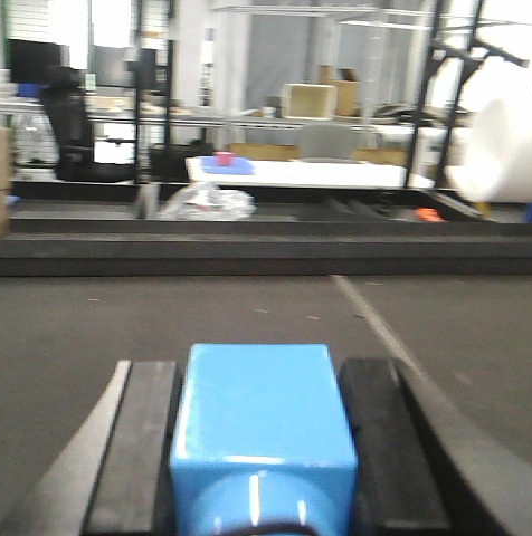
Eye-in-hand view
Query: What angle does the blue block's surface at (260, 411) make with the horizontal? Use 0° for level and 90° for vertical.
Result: 2°
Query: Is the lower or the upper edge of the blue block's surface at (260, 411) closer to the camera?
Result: Lower
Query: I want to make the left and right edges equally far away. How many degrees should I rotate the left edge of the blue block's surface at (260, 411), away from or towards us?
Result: Turn it away from us by 6°
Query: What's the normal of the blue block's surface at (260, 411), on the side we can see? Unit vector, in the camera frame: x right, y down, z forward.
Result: x=0.06, y=-0.92, z=-0.40
